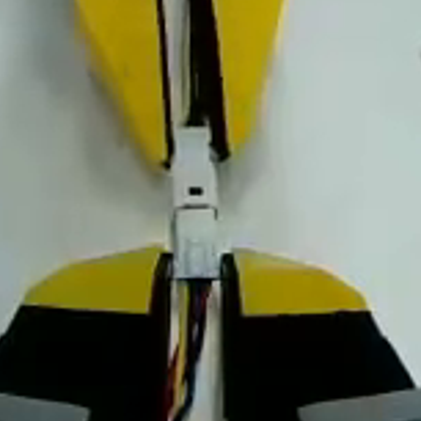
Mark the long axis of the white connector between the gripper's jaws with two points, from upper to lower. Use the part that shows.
(191, 127) and (197, 280)
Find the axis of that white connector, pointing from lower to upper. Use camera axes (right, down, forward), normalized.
[-0.05, -0.79, 0.61]
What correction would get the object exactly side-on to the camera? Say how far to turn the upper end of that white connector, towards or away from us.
turn it towards us by 39°
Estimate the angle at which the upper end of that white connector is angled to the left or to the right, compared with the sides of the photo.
left by 2°
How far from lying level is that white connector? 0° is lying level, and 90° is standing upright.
1°
